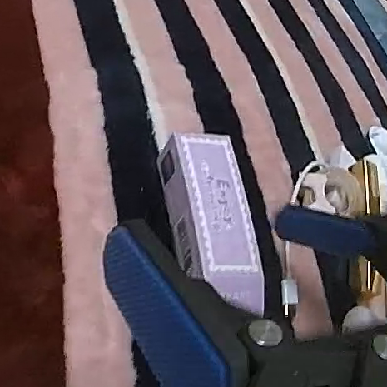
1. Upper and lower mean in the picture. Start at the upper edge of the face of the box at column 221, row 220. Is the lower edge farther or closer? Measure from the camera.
Closer.
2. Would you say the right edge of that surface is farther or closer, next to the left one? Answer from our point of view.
Farther.
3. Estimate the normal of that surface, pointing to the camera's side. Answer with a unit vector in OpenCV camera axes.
x=0.48, y=-0.53, z=-0.70
